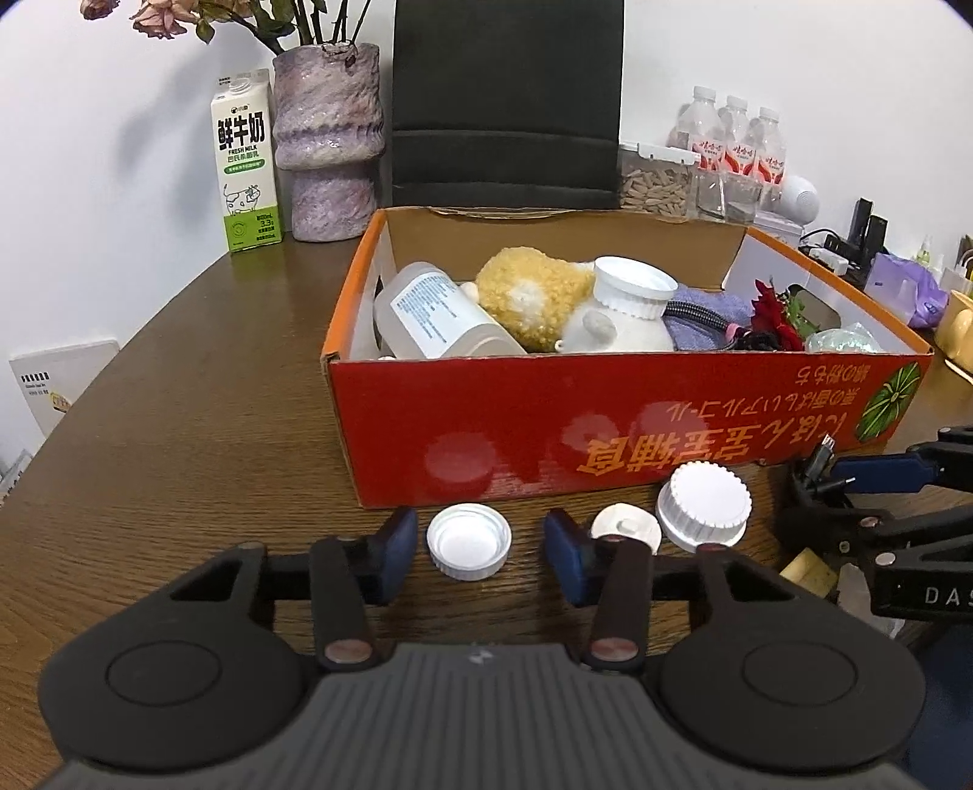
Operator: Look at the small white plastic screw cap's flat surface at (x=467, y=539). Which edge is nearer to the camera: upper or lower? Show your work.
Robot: Normal (right, down, forward): (0.02, -0.69, -0.73)
Result: the lower edge
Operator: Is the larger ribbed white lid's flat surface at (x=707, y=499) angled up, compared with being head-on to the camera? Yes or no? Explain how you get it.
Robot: Normal (right, down, forward): (0.01, -0.79, -0.62)
Result: yes
